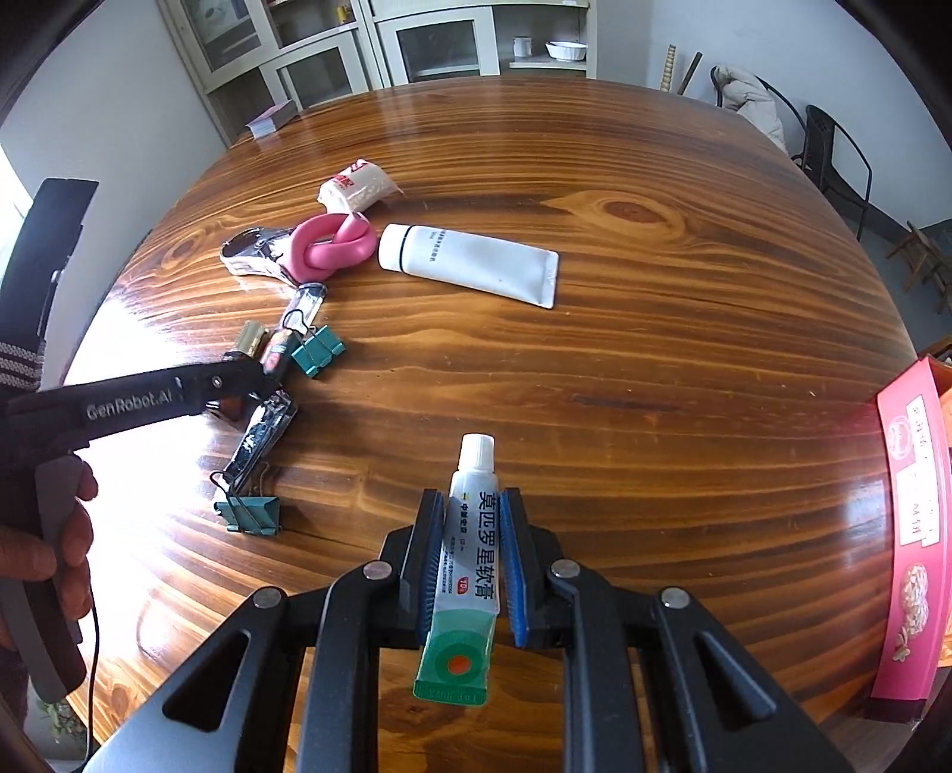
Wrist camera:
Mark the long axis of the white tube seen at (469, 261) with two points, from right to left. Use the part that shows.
(558, 284) and (379, 244)

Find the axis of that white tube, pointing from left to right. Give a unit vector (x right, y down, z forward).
[0.97, 0.22, 0.07]

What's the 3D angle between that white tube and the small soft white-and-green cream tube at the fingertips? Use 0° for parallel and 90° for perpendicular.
89°.

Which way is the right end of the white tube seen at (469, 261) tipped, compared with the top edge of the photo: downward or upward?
Downward.

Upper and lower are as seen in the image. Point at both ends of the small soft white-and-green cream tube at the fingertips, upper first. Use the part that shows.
(480, 434) and (453, 704)

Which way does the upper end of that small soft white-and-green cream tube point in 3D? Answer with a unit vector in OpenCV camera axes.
[0.07, -0.66, 0.75]

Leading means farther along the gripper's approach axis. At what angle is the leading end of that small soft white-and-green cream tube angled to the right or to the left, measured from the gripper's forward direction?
6° to the right.

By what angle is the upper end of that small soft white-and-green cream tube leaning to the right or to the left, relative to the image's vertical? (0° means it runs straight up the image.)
6° to the right.

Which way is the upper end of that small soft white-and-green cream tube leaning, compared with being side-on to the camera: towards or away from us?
Away from us.

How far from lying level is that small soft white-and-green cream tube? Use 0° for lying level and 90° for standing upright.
21°.

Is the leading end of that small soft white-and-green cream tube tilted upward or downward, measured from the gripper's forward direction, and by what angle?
30° upward.

